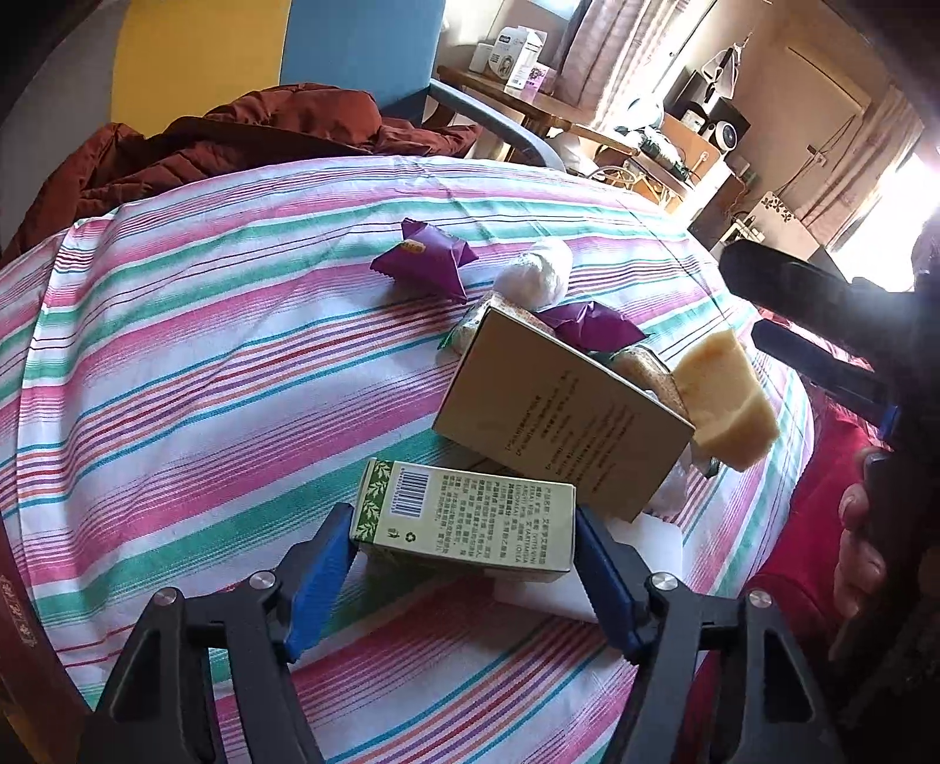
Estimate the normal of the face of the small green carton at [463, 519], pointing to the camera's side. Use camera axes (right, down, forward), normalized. x=0.03, y=-0.63, z=-0.78
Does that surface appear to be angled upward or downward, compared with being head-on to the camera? Up
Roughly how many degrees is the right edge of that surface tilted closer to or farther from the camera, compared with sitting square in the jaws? 0 degrees
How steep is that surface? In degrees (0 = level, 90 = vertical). 18 degrees
